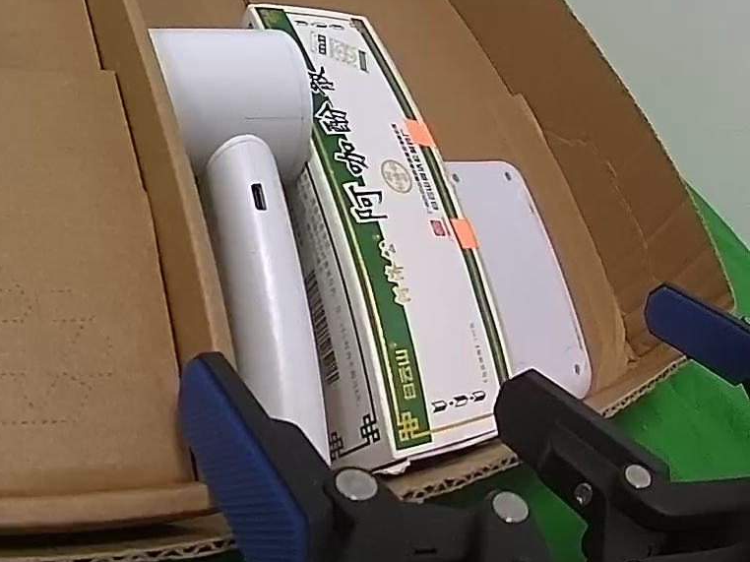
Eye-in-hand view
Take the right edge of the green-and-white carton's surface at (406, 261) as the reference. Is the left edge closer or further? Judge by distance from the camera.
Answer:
closer
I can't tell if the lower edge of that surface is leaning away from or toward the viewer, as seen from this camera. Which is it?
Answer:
toward
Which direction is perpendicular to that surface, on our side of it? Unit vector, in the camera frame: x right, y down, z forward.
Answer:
[0.52, -0.44, -0.73]
